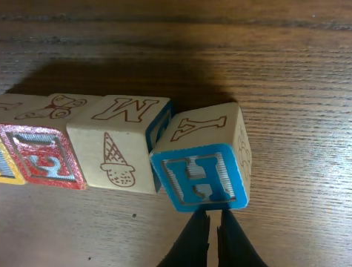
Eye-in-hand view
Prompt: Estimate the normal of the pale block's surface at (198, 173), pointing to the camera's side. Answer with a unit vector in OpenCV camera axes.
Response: (-0.27, 0.48, -0.84)

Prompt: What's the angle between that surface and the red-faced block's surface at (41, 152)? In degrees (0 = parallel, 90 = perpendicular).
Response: 2°

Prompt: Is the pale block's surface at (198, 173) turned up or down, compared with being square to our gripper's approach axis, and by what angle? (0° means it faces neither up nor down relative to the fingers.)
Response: 4° down

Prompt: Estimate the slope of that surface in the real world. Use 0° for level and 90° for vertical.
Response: 2°

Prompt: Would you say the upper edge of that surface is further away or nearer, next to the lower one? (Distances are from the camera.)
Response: nearer

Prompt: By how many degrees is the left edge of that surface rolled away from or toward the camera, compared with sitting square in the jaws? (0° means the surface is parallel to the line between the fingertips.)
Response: 8° away

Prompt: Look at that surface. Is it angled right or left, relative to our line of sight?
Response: left

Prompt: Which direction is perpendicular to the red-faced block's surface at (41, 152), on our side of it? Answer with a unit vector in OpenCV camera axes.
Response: (-0.29, 0.49, -0.82)

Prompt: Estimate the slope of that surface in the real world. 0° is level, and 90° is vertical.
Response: 1°

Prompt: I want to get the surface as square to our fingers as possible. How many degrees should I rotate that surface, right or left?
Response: turn it 9° right

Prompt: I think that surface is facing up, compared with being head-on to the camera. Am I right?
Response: no

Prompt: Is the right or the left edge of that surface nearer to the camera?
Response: right

